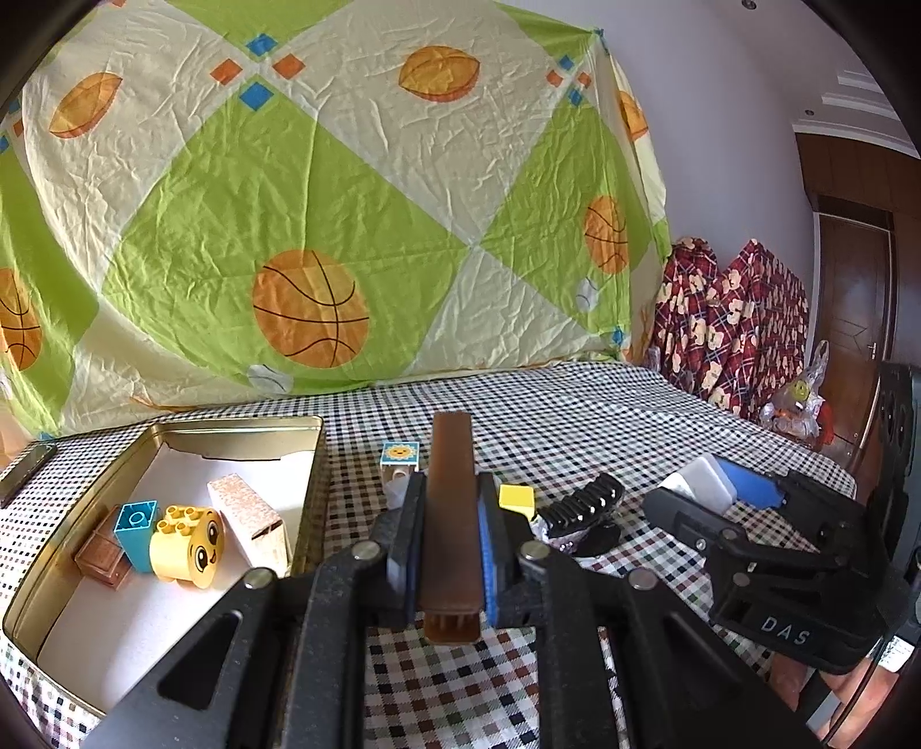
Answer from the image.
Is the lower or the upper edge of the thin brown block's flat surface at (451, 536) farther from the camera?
the upper edge
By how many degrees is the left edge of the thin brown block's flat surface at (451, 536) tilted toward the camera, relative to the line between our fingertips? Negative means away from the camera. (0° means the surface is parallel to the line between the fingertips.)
0
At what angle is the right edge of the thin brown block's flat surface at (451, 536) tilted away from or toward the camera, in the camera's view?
away from the camera by 1 deg
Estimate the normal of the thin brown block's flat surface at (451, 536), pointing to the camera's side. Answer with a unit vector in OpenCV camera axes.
x=0.03, y=-0.88, z=-0.47
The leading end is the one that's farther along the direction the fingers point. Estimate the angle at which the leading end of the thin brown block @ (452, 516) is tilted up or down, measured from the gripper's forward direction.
up by 15 deg
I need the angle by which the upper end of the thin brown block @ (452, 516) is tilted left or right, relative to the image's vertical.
right by 1 deg
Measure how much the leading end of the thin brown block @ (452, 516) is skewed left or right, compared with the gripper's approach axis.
right by 2 deg
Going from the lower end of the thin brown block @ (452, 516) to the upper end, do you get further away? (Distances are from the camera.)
yes
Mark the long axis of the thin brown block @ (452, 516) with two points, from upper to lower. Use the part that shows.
(454, 411) and (449, 620)
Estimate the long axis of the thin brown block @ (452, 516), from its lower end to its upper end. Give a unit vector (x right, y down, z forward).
x=0.00, y=-0.45, z=0.89
